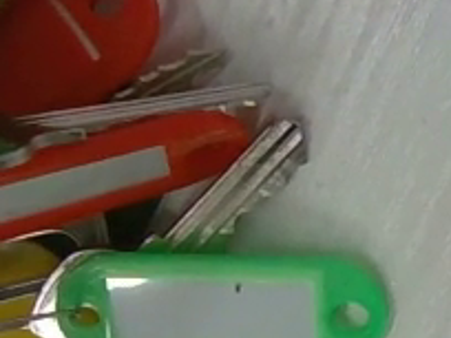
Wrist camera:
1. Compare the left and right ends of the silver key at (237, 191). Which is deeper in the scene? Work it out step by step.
Ends: left (167, 254); right (305, 132)
Axis, right to left (right, down, forward): (-0.67, 0.67, 0.33)
Result: The left end.
